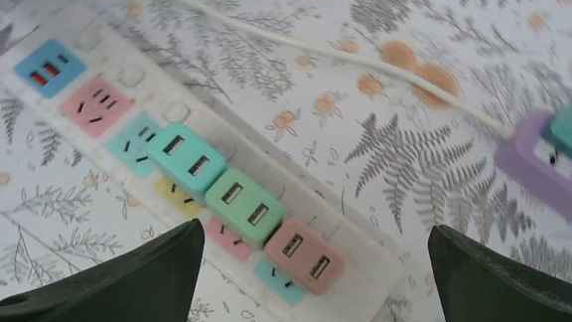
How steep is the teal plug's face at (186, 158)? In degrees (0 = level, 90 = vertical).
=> 1°.
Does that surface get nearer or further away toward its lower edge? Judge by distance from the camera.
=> Nearer.
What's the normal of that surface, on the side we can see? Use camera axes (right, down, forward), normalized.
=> x=0.05, y=-0.31, z=-0.95
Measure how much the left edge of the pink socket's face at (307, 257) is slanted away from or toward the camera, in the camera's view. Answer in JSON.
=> {"direction": "toward", "degrees": 7}
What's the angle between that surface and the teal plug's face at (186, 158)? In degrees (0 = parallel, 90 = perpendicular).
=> 2°.
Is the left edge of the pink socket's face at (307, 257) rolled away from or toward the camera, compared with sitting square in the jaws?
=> Toward.
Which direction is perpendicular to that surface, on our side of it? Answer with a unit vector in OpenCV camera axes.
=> x=0.07, y=-0.28, z=-0.96
